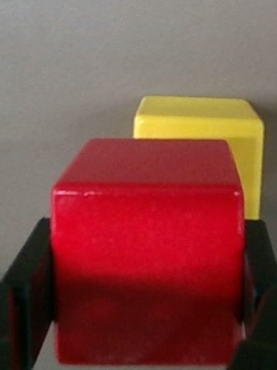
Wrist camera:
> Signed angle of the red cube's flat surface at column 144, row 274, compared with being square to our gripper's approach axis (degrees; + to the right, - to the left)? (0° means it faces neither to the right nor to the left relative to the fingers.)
-1
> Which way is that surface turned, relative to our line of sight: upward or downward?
down
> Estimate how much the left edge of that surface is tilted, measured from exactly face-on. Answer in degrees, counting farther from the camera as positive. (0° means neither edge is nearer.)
5
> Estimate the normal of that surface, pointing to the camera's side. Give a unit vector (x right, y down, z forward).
(-0.10, 0.26, -0.96)
